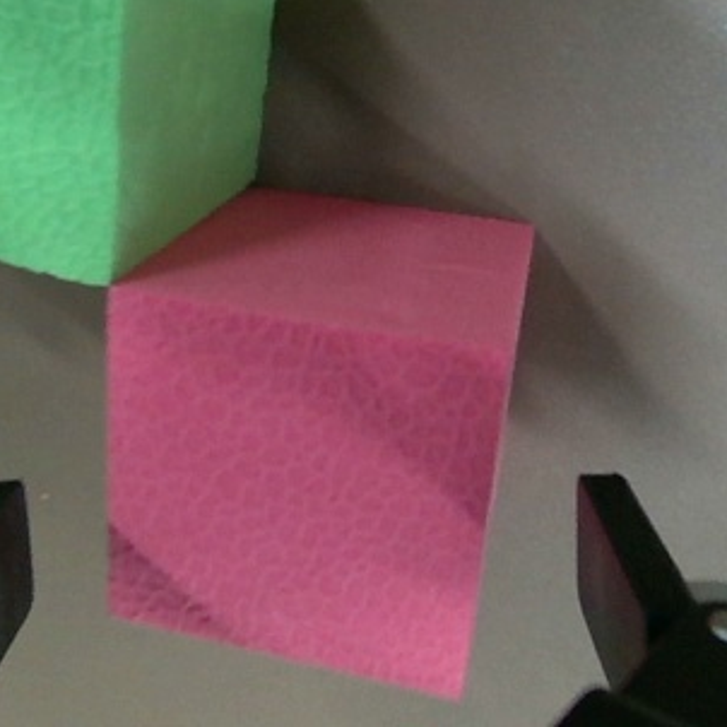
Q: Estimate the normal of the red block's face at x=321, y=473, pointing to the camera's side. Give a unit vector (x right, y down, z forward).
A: x=-0.22, y=0.43, z=-0.87
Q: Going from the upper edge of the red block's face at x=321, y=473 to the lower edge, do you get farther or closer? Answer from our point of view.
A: farther
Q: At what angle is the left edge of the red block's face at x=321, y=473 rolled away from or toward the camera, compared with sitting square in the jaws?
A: 13 degrees away from the camera
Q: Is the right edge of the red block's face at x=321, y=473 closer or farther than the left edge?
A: closer
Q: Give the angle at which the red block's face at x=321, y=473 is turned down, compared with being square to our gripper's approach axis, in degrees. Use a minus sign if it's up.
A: 7
